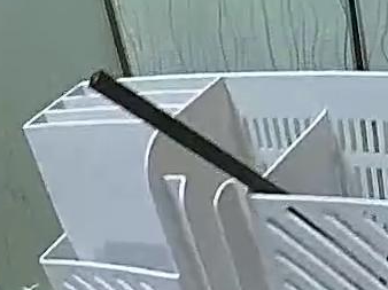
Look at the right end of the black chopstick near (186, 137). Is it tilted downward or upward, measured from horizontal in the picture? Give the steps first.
Ends: right (282, 199); left (91, 75)
Result: downward
